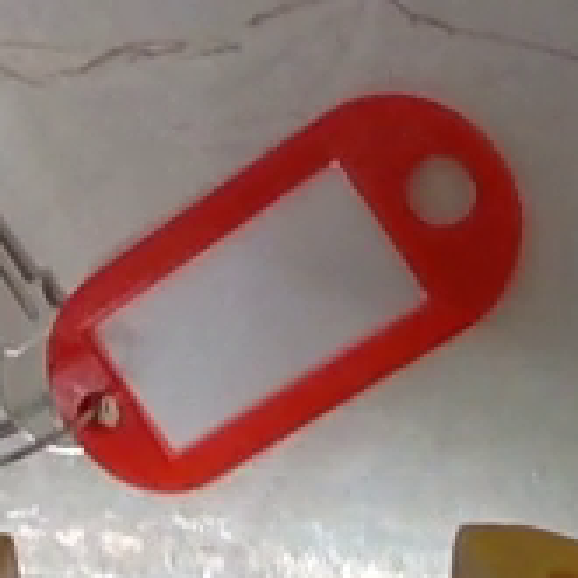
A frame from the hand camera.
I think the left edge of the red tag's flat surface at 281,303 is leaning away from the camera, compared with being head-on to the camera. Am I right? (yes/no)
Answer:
yes
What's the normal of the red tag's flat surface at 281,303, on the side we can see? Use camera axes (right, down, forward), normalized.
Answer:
[-0.33, 0.25, -0.91]
